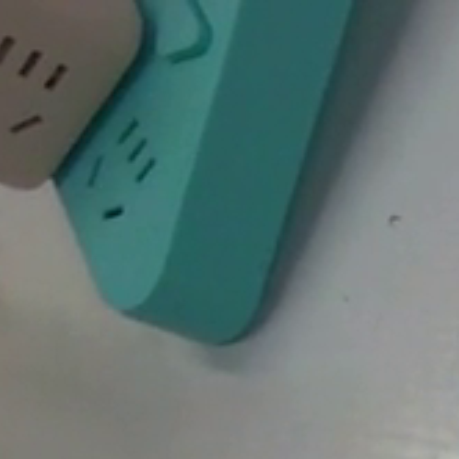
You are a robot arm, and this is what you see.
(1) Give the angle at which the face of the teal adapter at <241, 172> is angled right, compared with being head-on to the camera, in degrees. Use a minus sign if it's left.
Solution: 33
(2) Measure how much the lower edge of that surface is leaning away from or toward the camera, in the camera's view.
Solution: Away by 9 degrees.
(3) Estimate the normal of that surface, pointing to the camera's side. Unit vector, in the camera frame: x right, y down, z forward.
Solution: [0.54, 0.17, -0.83]
